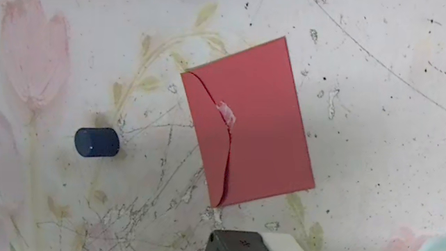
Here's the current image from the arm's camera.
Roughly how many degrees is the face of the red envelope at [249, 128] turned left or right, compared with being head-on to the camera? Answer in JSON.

{"direction": "left", "degrees": 43}

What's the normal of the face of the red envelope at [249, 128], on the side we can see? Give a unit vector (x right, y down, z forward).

(-0.72, 0.02, -0.70)

